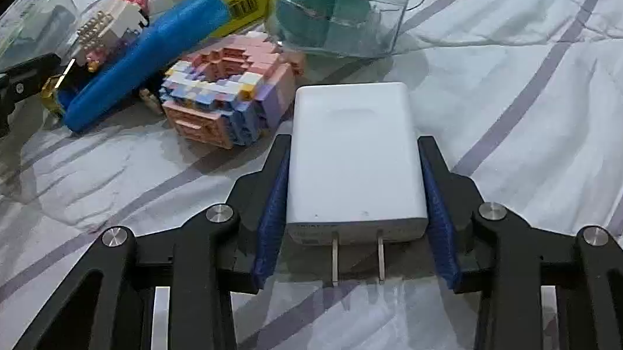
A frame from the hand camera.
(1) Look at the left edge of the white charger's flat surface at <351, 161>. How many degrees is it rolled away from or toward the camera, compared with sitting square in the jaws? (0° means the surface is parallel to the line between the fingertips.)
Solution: 3 deg away
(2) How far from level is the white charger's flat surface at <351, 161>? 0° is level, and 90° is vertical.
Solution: 2 deg
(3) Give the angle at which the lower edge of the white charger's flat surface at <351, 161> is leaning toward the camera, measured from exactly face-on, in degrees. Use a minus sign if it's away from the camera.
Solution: 30
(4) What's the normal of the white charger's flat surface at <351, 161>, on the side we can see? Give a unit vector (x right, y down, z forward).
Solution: x=-0.13, y=-0.47, z=-0.87
